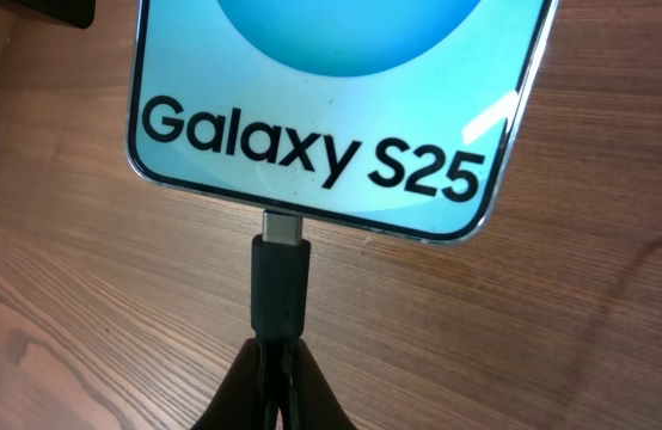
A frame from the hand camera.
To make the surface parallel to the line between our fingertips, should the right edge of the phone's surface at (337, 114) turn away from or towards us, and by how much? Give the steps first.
Normal (right, down, forward): [-0.03, 0.14, -0.99]
Line between the fingertips: [0.99, 0.01, 0.14]
Result: turn it 9° away from us

